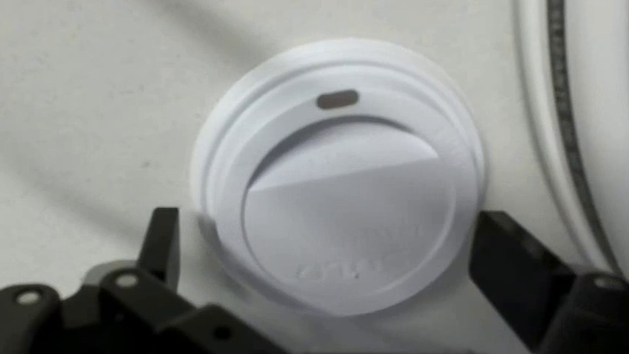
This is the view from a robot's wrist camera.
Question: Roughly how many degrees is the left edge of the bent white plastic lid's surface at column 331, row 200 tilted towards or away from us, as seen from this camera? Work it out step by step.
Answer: Normal (right, down, forward): (0.16, 0.42, -0.89)
Result: 12° towards us.

